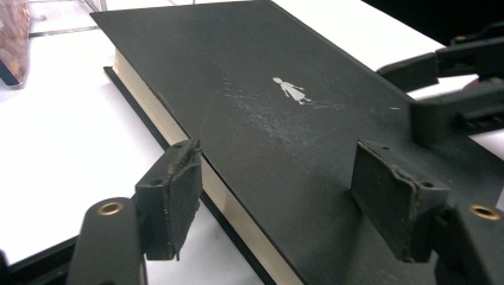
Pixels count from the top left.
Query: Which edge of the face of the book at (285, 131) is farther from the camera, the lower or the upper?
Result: upper
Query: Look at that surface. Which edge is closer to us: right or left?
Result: left
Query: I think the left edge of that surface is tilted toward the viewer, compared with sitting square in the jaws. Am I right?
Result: yes
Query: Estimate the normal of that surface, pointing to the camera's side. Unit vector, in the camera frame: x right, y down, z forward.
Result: [0.21, -0.63, -0.74]
